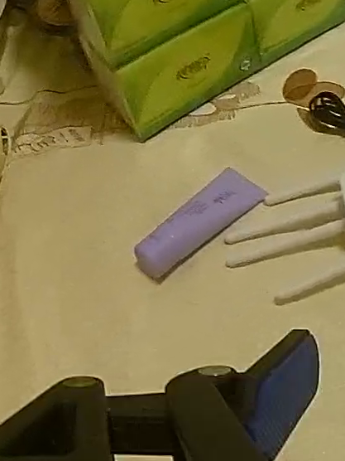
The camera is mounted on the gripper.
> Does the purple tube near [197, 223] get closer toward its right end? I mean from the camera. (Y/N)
N
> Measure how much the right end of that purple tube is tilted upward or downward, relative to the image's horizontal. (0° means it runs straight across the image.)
38° up
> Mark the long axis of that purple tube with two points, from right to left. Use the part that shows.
[255, 178] and [139, 268]
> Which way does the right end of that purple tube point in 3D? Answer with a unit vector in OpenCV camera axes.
x=0.74, y=-0.56, z=0.37
